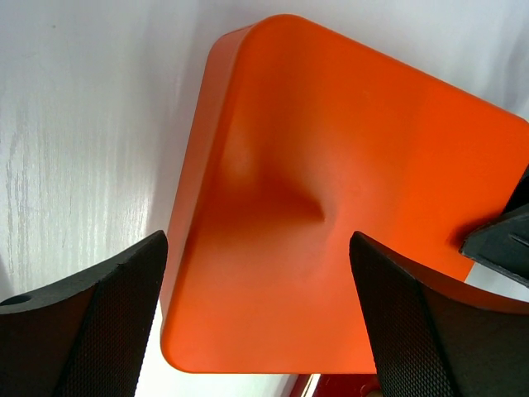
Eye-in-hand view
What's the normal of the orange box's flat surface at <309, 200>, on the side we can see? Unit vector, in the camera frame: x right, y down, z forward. [0.27, 0.31, -0.91]
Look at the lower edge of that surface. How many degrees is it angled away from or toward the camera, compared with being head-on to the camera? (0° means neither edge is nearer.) Away by 20°.
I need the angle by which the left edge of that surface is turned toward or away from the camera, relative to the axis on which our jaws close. Toward by 15°.
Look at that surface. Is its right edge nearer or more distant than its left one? More distant.
